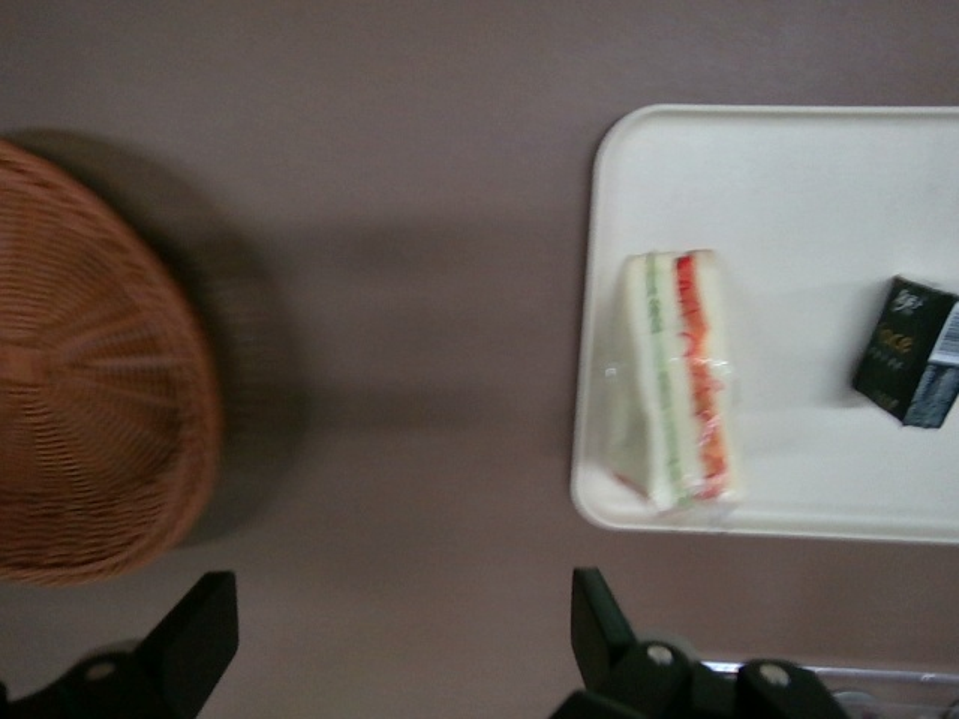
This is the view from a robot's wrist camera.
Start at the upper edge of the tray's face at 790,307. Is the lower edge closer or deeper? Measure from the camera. deeper
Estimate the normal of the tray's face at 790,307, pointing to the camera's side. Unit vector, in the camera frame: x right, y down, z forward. x=-0.08, y=0.32, z=-0.95
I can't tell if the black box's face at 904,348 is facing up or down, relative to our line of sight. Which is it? up
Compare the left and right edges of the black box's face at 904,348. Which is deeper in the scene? the left edge
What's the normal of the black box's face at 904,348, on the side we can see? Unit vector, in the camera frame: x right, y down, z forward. x=-0.99, y=-0.11, z=-0.05
